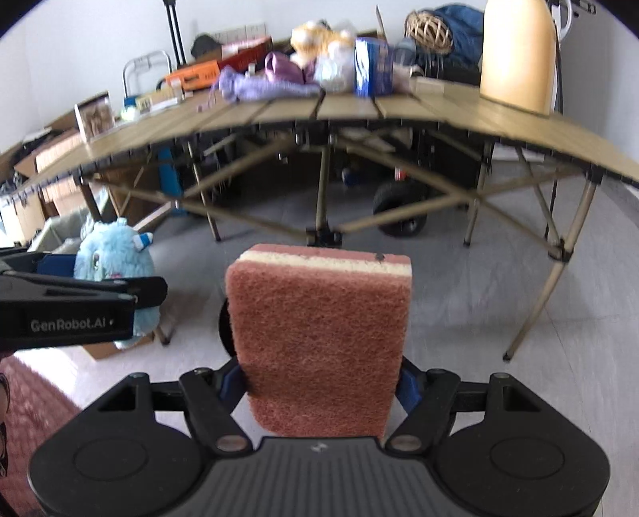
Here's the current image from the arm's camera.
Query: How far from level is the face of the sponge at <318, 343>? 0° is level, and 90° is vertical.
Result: 66 degrees
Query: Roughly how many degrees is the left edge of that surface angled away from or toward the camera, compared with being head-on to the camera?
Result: away by 11 degrees
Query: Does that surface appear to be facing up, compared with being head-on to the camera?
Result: nope
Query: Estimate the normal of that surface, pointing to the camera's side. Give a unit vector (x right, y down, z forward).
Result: [-0.15, 0.27, -0.95]
